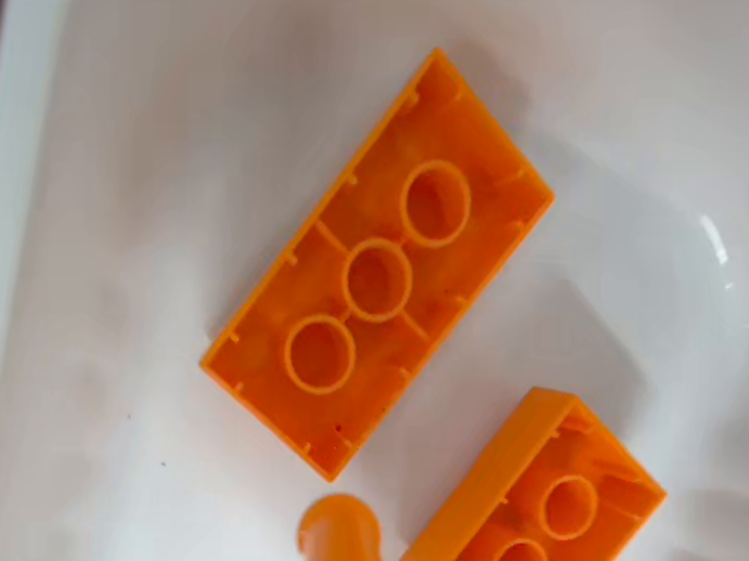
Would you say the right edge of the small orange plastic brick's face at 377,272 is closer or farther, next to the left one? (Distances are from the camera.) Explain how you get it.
Normal (right, down, forward): (0.20, -0.04, -0.98)
Result: Farther.

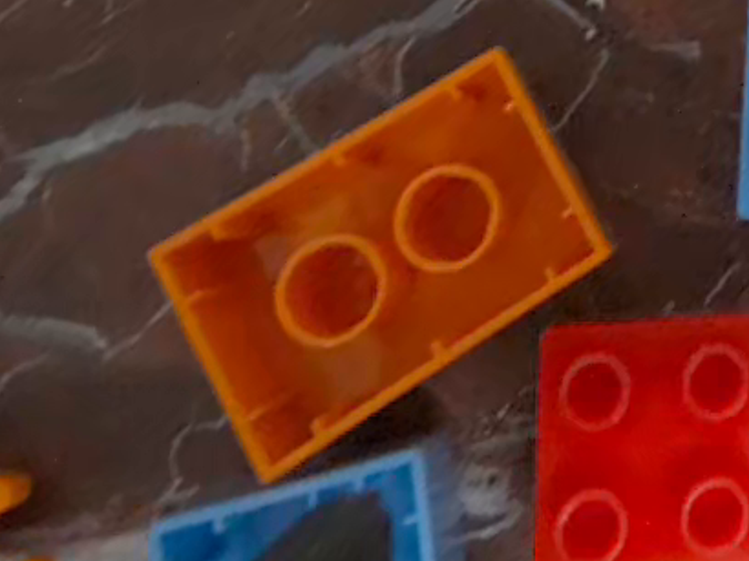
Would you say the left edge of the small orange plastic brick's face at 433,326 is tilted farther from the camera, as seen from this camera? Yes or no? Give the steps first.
Normal (right, down, forward): (-0.28, -0.01, -0.96)
Result: Yes.

